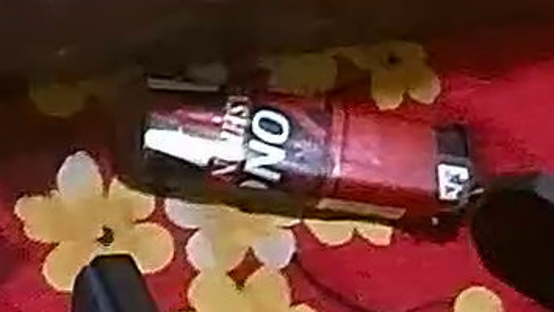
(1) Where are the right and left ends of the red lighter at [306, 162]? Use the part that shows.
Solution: [486, 194] and [124, 128]
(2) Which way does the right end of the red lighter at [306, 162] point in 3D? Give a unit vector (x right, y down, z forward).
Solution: (0.90, 0.17, 0.39)
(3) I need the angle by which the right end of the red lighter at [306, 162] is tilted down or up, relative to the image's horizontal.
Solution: 10 degrees down
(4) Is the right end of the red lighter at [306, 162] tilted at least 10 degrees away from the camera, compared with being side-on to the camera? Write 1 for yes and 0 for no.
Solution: 1
